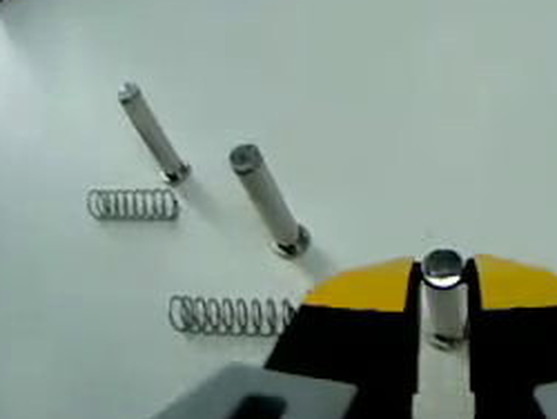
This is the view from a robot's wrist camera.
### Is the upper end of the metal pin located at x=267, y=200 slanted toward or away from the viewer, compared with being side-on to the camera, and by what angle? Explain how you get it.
Ends: upper x=238, y=146; lower x=299, y=254
Axis, lower to upper (right, down, forward): [-0.30, -0.56, -0.78]
Result: 50 degrees toward

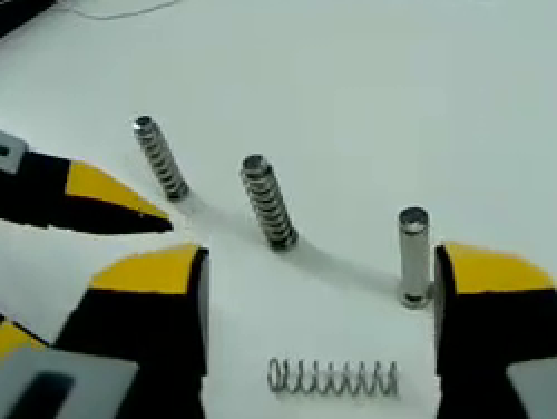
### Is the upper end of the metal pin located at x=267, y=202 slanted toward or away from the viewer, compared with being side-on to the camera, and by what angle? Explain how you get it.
Ends: upper x=251, y=155; lower x=285, y=249
Axis, lower to upper (right, down, forward): [-0.22, -0.66, -0.72]
Result: 45 degrees toward

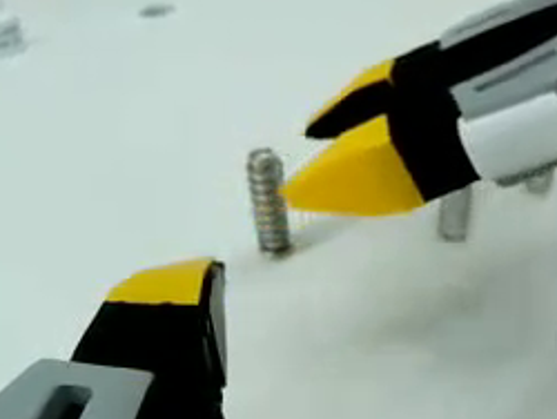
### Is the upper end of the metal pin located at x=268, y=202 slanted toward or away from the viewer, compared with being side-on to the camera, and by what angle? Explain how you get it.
Ends: upper x=260, y=149; lower x=277, y=255
Axis, lower to upper (right, down, forward): [-0.09, -0.71, -0.70]
Result: 44 degrees toward

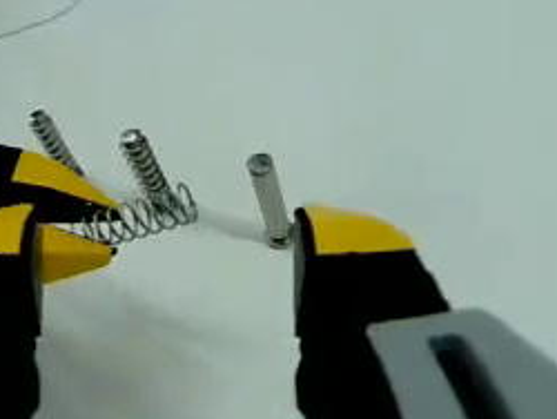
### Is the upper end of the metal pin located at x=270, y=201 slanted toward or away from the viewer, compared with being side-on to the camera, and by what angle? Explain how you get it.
Ends: upper x=257, y=154; lower x=283, y=247
Axis, lower to upper (right, down, forward): [-0.17, -0.62, -0.77]
Result: 50 degrees toward

